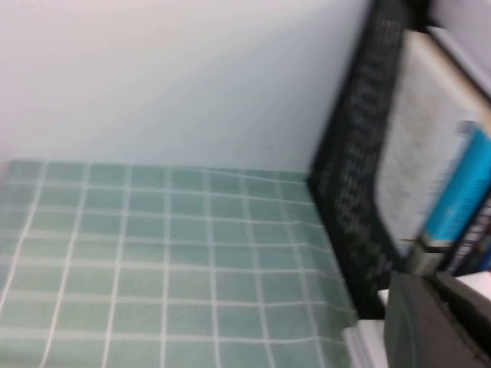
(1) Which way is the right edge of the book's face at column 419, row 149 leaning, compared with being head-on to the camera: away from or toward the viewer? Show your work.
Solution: Normal (right, down, forward): (-0.98, -0.01, -0.22)
Result: toward
